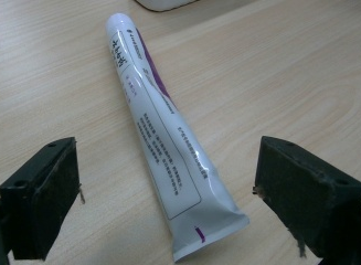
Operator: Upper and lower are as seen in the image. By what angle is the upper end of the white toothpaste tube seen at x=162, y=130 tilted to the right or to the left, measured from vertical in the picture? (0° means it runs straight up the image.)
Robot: 23° left
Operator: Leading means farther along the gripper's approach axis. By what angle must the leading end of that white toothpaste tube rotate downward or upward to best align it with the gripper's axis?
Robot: turn it 41° down
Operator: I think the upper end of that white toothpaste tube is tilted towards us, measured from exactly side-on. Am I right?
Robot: no
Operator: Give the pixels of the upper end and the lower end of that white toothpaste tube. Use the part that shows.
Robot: x=114, y=14 and x=212, y=246
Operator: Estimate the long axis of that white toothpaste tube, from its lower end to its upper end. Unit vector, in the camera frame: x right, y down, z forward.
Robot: [-0.37, -0.81, 0.45]
